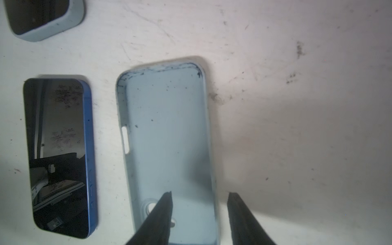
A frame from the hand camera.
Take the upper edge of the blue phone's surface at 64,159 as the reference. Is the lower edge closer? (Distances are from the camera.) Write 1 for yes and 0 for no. 0
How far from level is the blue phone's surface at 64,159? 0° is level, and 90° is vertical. 0 degrees
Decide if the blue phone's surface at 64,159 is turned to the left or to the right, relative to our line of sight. to the left
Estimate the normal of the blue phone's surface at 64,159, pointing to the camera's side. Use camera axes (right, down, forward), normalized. [-0.20, 0.13, -0.97]
